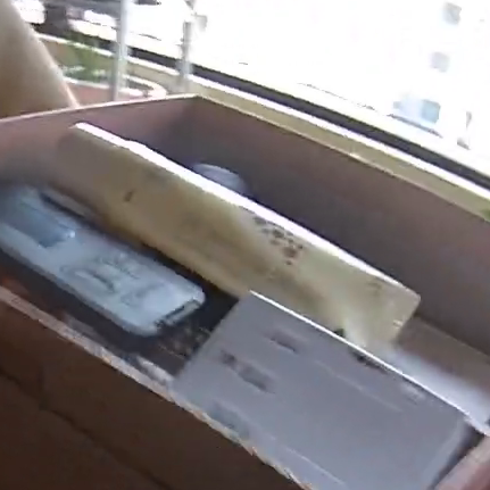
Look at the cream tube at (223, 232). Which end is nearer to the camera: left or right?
right
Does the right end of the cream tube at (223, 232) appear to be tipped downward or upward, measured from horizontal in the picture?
down
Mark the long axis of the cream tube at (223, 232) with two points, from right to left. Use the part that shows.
(403, 334) and (36, 144)
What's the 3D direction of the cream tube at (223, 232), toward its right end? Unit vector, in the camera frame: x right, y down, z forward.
[0.87, 0.45, -0.20]
